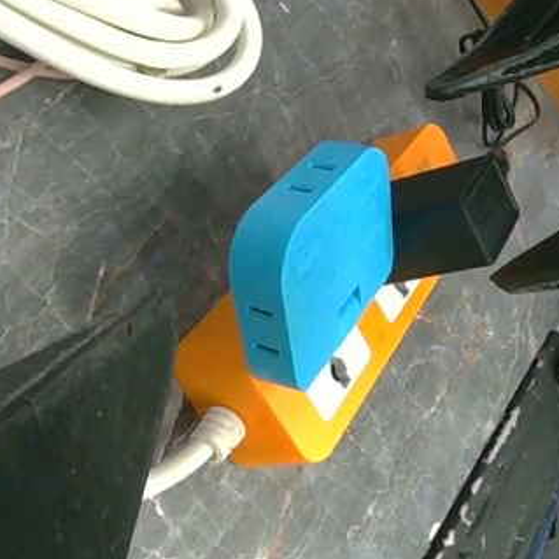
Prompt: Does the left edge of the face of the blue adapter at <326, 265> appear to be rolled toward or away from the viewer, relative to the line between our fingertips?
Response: toward the viewer

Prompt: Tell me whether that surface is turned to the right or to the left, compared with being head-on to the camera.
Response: to the right

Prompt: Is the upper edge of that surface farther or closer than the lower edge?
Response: closer

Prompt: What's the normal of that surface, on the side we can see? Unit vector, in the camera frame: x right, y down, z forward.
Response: (0.84, 0.22, -0.49)

